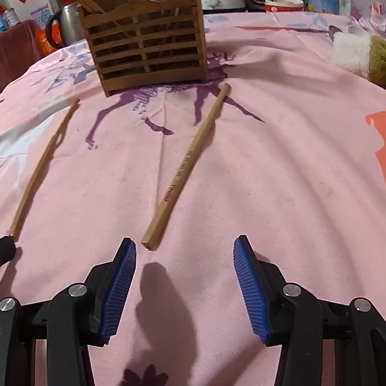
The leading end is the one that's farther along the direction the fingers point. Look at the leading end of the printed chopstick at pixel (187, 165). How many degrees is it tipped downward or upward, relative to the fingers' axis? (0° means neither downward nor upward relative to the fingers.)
35° upward
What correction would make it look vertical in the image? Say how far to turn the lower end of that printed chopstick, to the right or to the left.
Turn it 27° to the right
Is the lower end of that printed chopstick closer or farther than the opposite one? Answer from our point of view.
Closer
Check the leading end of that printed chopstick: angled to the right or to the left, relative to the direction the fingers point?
To the right
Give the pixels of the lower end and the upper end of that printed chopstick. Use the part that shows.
(146, 247) and (228, 84)
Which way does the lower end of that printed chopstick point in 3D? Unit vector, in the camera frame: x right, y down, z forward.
[-0.33, 0.75, -0.58]
